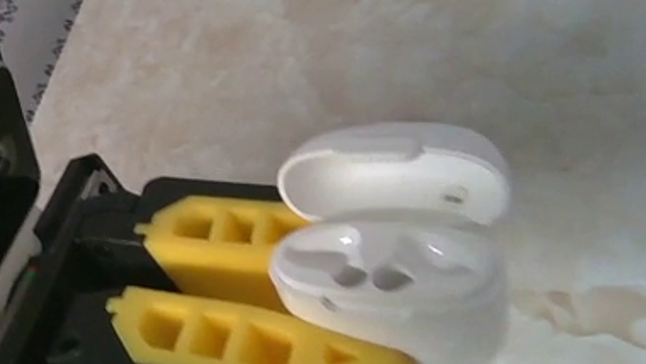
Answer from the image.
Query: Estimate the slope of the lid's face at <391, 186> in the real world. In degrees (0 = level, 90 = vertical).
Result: 64°
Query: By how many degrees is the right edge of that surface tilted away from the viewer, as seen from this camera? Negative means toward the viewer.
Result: -12
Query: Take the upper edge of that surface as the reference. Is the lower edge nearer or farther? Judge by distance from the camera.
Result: Farther
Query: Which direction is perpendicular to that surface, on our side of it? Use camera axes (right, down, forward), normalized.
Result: (-0.22, 0.65, -0.73)
